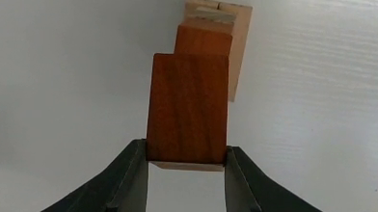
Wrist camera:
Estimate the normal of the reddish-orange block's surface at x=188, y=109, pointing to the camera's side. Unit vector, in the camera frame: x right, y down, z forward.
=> x=-0.04, y=-0.20, z=-0.98
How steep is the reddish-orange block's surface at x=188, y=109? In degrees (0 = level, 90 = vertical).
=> 34°
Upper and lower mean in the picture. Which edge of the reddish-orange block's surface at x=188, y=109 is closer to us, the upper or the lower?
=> The lower edge
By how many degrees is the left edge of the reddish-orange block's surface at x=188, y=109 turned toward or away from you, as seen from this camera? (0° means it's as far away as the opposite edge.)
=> Away from me by 2°
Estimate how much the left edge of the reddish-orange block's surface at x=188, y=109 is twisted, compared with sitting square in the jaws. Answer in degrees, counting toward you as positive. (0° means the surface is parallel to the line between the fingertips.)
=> -2
